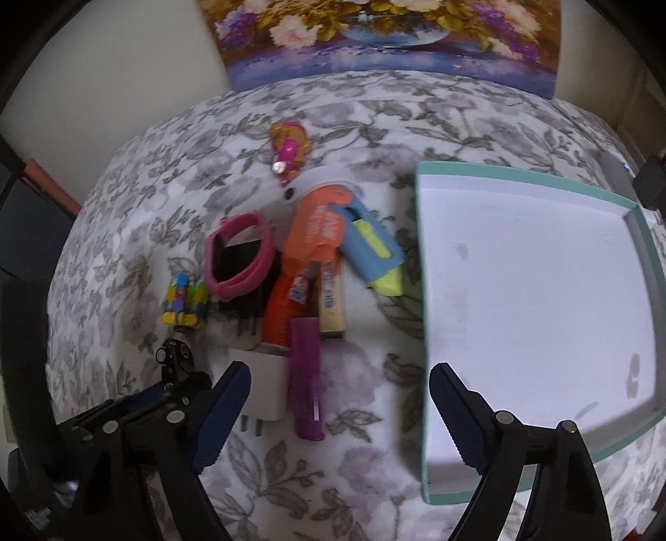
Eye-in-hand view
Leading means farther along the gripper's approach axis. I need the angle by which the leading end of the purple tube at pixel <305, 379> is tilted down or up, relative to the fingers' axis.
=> up by 66 deg
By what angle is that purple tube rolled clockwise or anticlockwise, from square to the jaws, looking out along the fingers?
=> anticlockwise by 1 deg
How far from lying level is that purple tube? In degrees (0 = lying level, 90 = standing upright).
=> 10 deg
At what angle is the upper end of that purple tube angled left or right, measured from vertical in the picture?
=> left by 1 deg
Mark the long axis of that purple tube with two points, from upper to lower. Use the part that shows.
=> <304, 316> and <307, 441>
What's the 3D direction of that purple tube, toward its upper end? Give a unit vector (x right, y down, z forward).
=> (-0.01, -0.97, 0.25)
